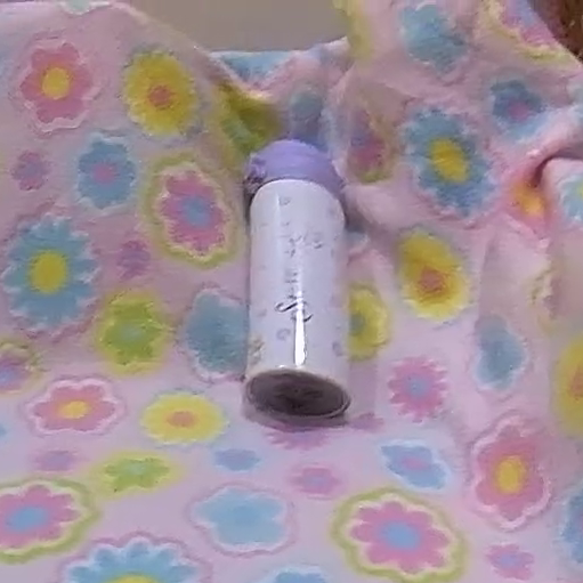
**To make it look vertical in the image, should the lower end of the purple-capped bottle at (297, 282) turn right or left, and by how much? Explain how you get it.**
Ends: lower (300, 426); upper (285, 139)
Result: turn it left by 3 degrees

